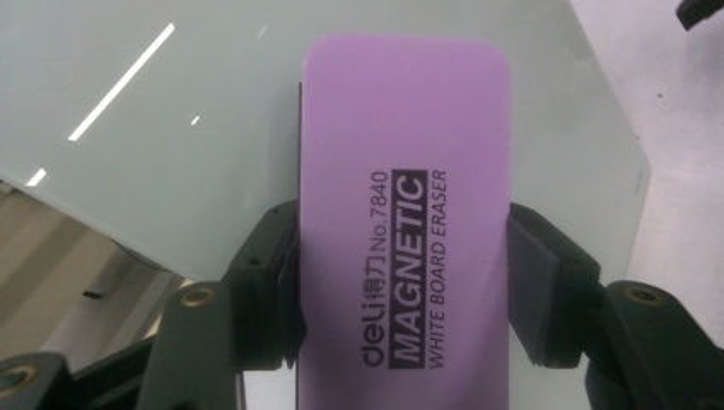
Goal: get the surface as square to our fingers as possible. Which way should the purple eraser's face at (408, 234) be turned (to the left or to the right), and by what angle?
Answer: Turn it left by 5 deg
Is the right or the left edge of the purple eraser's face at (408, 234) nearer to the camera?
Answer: Left
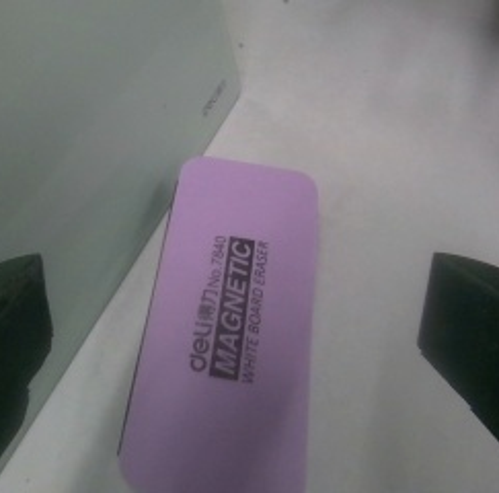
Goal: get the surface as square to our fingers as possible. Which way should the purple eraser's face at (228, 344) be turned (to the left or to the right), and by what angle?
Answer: Turn it left by 4 deg
